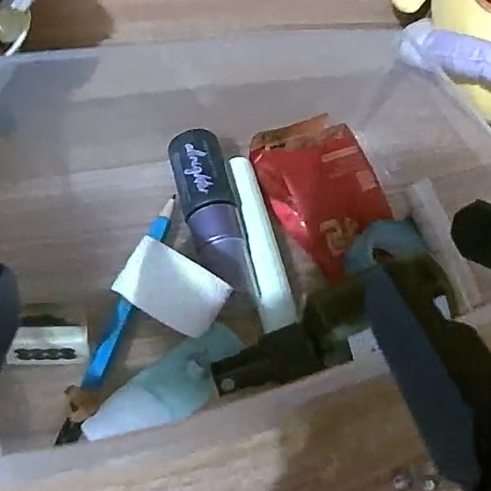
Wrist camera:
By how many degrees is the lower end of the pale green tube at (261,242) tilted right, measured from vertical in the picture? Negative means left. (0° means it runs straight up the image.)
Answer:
13
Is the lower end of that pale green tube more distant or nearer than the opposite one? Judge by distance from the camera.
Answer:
nearer
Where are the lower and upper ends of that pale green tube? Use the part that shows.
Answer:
(282,330) and (240,155)
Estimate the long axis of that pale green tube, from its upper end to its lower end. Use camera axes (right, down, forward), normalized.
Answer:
(0.19, 0.87, -0.45)
